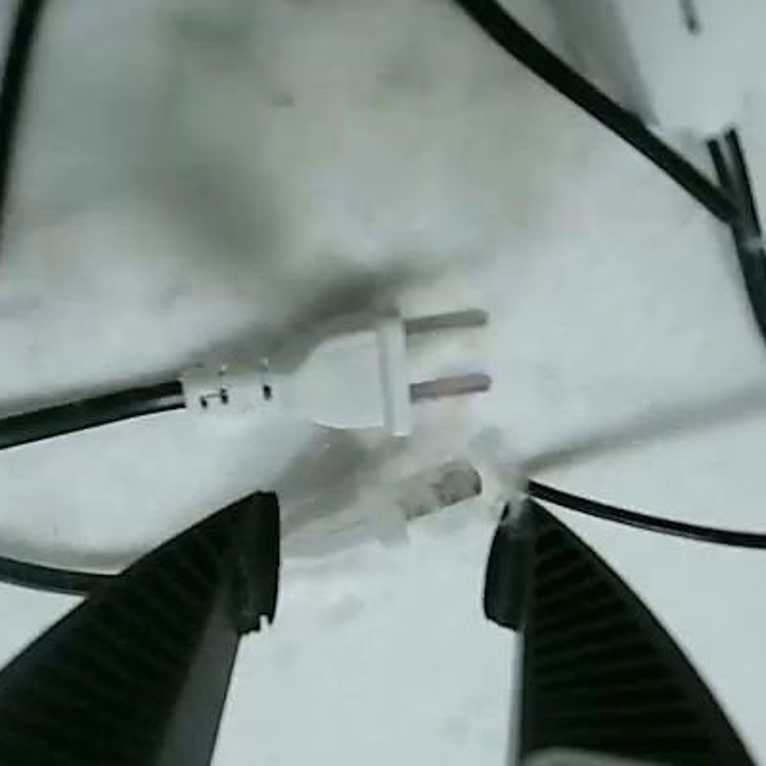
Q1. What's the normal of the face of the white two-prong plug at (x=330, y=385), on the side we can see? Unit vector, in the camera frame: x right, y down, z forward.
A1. x=0.31, y=0.36, z=-0.88

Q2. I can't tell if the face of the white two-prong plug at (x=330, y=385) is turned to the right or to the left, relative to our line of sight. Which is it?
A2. to the right

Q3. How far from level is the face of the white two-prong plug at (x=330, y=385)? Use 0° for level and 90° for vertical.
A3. 5°

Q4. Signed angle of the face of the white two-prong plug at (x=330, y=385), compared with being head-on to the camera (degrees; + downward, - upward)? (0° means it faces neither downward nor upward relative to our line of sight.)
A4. 22

